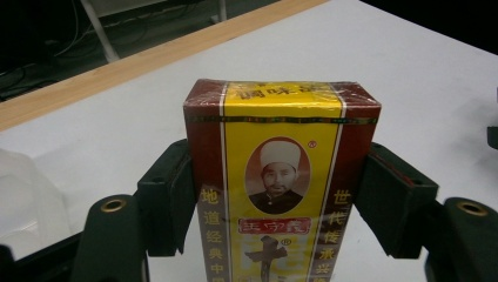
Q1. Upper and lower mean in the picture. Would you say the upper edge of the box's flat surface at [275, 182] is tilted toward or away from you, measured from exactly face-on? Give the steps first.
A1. Normal (right, down, forward): (0.00, 0.43, -0.90)
Result: Toward.

